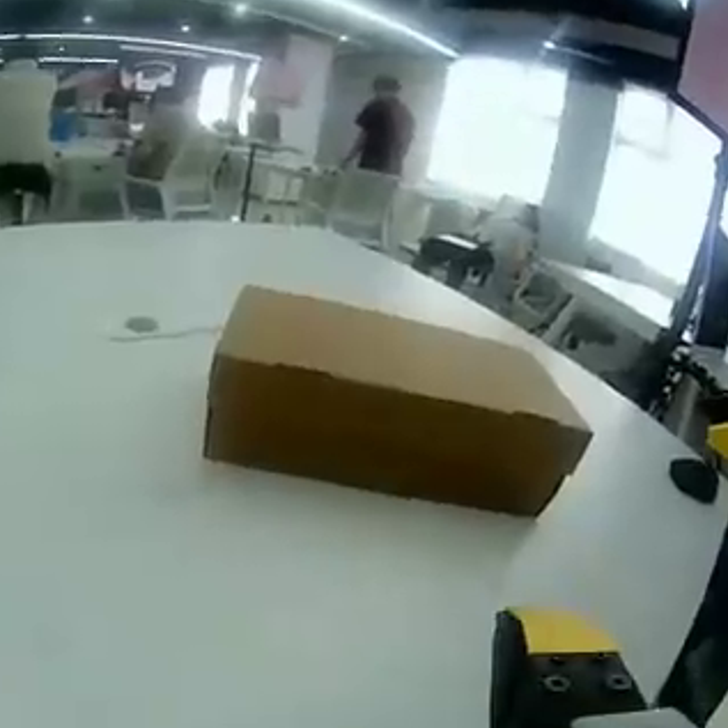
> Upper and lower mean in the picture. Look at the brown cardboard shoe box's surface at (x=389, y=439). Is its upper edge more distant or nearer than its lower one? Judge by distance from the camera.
Nearer
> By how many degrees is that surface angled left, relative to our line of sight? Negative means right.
-7
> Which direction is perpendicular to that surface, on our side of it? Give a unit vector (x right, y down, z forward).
x=0.07, y=0.48, z=-0.88
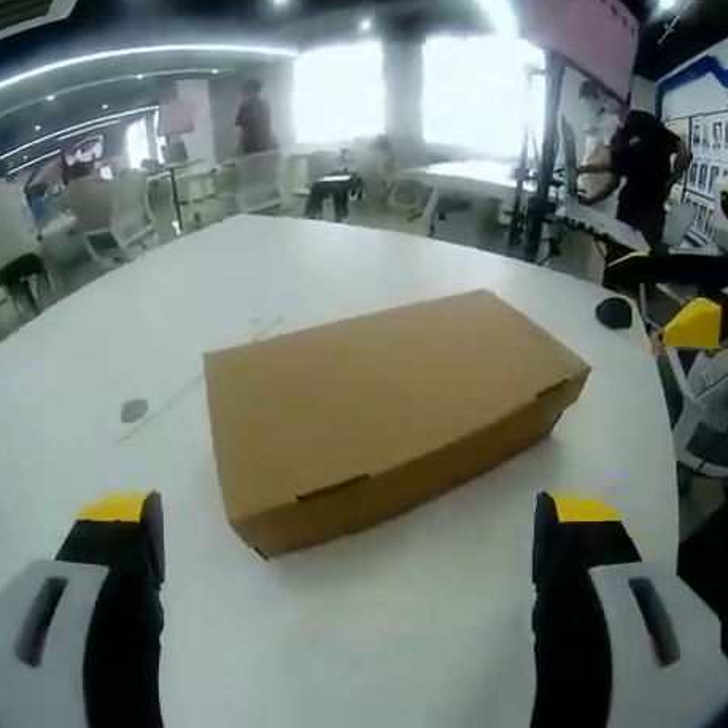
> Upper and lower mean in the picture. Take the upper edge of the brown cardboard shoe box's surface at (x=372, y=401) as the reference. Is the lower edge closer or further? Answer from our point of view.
Closer
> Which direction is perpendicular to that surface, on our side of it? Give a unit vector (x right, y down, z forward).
x=0.00, y=-0.77, z=-0.64
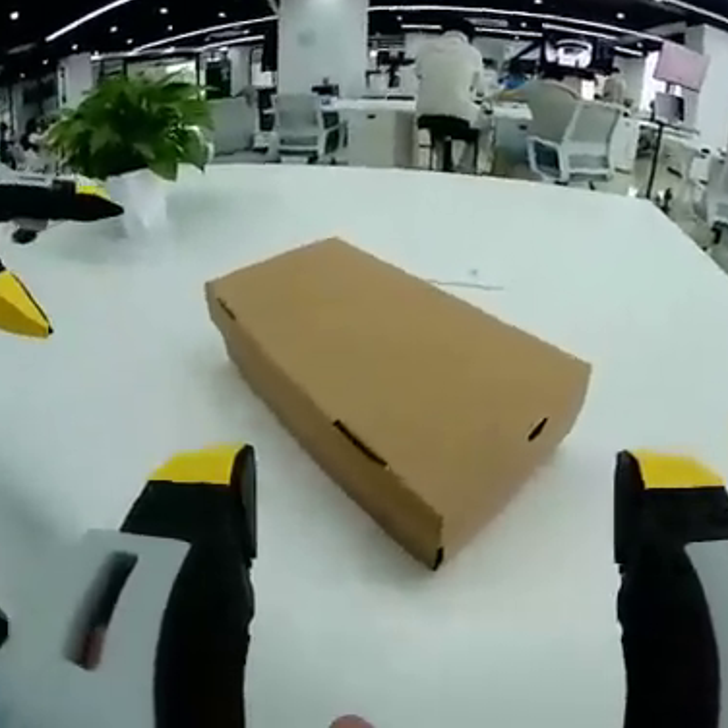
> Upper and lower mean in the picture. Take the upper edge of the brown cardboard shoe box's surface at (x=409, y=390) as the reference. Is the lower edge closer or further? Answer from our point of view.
Closer
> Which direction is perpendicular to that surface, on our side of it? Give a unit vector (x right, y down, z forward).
x=-0.04, y=-0.76, z=-0.64
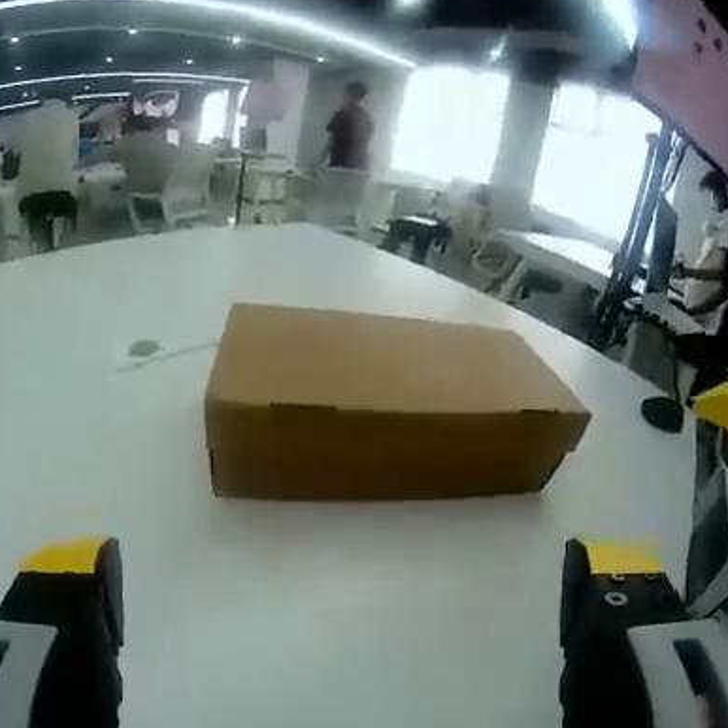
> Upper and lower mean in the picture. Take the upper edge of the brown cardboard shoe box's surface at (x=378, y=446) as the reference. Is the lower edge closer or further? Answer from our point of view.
Further
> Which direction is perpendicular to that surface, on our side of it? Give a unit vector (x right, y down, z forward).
x=0.16, y=0.54, z=-0.83
